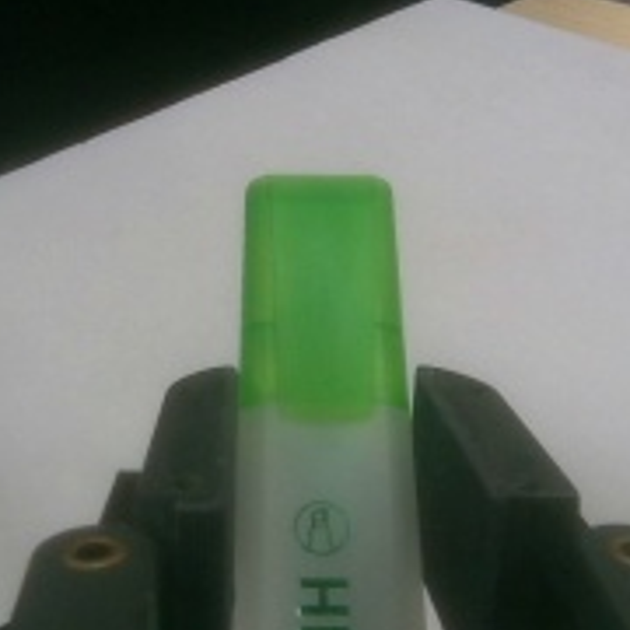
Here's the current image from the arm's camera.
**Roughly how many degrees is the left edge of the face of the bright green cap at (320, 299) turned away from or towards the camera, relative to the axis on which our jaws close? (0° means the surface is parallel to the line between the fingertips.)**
4 deg away.

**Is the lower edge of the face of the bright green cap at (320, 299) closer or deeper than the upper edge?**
Closer.

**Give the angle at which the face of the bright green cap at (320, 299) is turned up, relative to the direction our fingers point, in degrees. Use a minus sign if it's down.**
39

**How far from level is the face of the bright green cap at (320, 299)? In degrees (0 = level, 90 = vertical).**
23 deg.

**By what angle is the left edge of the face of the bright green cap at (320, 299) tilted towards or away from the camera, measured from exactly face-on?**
1 deg towards.

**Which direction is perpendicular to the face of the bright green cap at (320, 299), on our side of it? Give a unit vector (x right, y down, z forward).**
(0.01, -0.45, -0.89)

